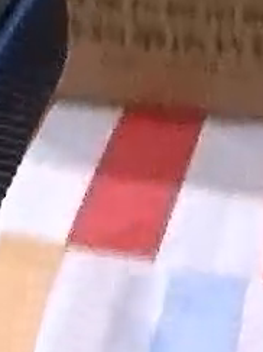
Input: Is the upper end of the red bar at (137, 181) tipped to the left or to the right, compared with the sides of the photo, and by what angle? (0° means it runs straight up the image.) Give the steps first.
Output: Ends: upper (170, 101); lower (105, 261)
Result: to the right by 22°
